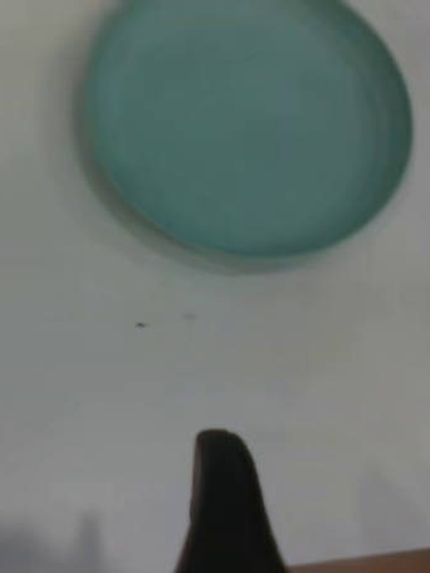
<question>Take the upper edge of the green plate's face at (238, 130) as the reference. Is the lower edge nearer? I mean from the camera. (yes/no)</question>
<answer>yes</answer>
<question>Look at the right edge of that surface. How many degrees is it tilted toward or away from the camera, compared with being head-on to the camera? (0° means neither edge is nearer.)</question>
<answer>away by 19°</answer>
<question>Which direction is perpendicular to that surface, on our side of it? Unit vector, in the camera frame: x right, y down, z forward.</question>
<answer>[0.26, -0.31, -0.91]</answer>
